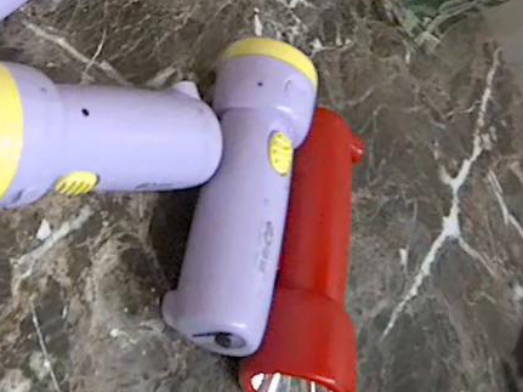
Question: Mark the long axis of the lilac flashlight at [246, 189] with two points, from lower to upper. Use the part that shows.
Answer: [217, 352] and [271, 40]

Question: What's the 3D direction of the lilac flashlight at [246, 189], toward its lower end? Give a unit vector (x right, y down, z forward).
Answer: (-0.19, 0.90, -0.39)

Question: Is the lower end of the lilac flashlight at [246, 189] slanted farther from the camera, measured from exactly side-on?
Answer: No

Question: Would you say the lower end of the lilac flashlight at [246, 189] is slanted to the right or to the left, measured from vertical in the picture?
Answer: To the left

